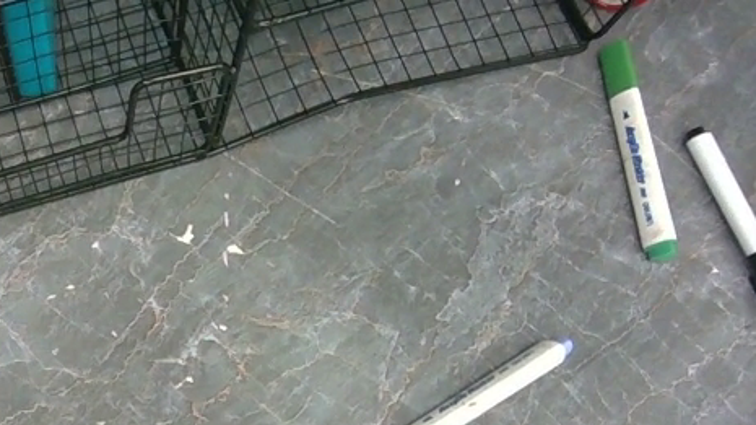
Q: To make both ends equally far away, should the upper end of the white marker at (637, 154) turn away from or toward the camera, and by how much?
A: turn it 27° toward the camera
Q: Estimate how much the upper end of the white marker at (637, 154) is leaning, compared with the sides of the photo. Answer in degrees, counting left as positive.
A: 14
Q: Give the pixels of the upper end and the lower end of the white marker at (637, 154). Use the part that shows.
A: (610, 43) and (664, 261)
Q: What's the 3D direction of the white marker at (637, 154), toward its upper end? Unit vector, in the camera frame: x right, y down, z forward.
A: x=-0.15, y=-0.88, z=0.45
